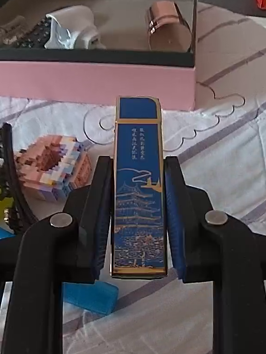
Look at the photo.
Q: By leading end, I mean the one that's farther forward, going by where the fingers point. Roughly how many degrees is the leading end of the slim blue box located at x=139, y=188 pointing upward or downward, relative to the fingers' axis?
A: up by 31°
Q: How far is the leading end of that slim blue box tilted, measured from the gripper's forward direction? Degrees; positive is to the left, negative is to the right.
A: -1
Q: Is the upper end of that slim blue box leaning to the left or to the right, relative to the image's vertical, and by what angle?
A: 0°
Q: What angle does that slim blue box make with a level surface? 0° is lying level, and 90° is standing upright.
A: 5°
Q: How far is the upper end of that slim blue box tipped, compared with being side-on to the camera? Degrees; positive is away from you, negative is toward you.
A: 28
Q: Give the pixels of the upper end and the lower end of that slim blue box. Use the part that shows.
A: x=139, y=97 and x=139, y=278
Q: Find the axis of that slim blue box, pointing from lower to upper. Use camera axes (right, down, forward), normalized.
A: x=0.01, y=-0.89, z=0.46
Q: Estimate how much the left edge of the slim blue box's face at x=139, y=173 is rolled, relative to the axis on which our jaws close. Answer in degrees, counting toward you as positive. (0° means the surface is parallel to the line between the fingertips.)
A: 1
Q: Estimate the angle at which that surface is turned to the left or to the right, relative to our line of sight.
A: right by 2°
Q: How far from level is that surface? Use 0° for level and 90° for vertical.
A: 7°
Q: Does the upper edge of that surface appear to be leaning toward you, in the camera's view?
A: no
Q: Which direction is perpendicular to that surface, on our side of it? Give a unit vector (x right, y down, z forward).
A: x=0.01, y=-0.46, z=-0.89
